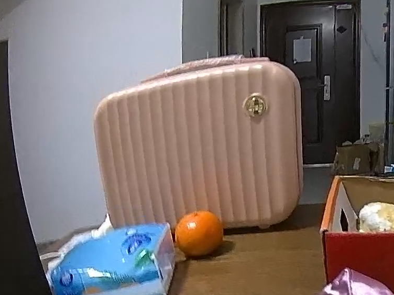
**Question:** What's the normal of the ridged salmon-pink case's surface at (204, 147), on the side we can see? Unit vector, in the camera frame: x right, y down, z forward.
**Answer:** x=-0.33, y=0.15, z=-0.93

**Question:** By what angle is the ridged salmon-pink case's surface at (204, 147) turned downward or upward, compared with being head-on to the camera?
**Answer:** Down by 9 degrees

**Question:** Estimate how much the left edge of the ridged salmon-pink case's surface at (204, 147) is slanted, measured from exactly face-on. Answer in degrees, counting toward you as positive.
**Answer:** -18

